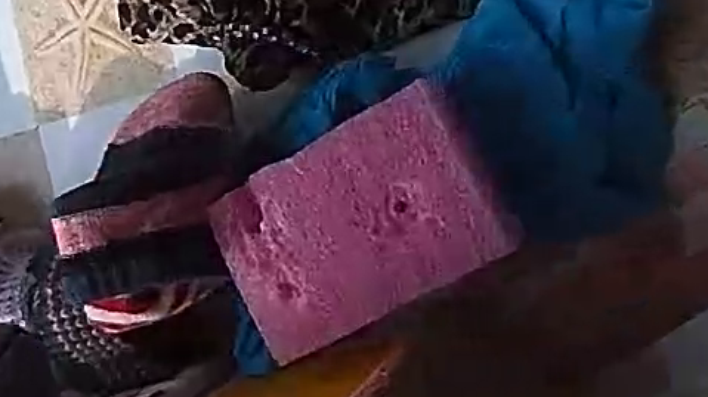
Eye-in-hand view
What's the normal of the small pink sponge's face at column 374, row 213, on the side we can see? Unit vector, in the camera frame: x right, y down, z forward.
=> x=-0.30, y=0.27, z=-0.91
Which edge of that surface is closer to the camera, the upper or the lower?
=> upper
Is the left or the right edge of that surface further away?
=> left
